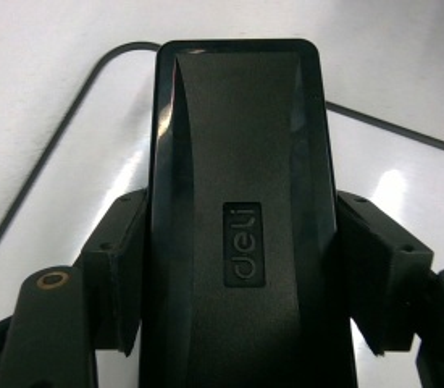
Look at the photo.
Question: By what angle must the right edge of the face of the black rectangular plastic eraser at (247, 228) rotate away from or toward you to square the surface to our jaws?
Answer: 0 degrees

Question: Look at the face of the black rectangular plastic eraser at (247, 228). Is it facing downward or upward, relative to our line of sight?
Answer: Up

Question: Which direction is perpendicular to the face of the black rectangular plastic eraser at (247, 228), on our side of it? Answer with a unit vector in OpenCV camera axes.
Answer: x=0.04, y=-0.27, z=-0.96

